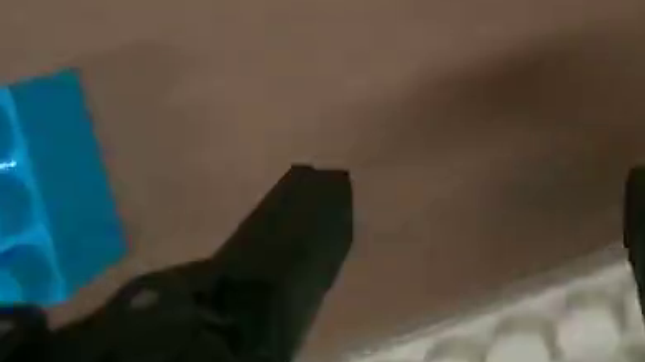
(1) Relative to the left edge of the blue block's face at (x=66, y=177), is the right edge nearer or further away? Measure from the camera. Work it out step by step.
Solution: Normal (right, down, forward): (0.90, -0.15, -0.41)
Result: further away
